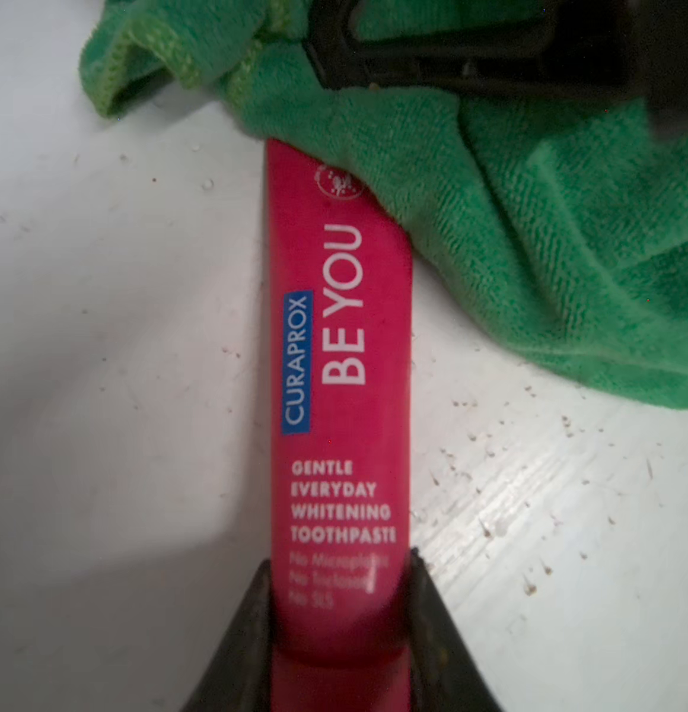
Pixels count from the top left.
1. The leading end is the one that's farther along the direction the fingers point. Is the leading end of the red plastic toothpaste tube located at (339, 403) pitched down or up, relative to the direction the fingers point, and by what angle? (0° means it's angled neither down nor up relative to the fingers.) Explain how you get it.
Ends: upper (341, 140); lower (336, 711)
Axis, lower to upper (right, down, forward): (0.01, -0.98, 0.21)
Fingers: (-0.02, -0.46, 0.89)
Result: up by 50 degrees
